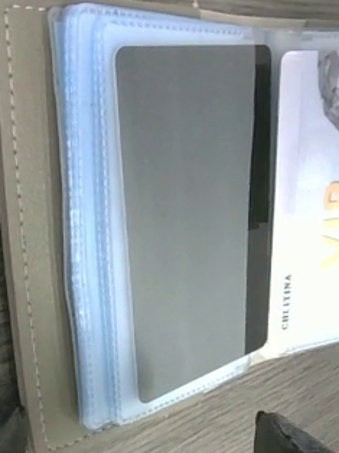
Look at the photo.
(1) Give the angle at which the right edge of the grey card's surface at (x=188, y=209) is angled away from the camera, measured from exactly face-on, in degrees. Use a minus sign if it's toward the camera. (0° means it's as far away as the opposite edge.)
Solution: 44
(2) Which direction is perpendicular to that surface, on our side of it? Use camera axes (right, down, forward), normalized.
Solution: x=0.67, y=0.12, z=-0.73
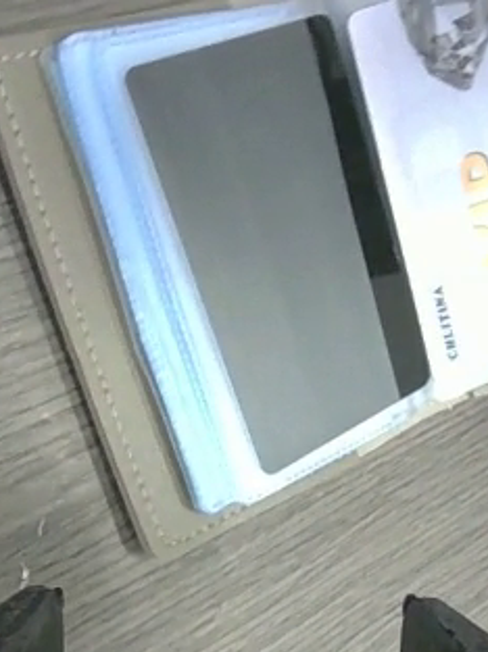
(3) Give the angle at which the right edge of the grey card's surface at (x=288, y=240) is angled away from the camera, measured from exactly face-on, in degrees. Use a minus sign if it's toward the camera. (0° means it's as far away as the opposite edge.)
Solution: 35
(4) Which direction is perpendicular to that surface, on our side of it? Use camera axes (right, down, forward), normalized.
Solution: x=0.53, y=-0.05, z=-0.85
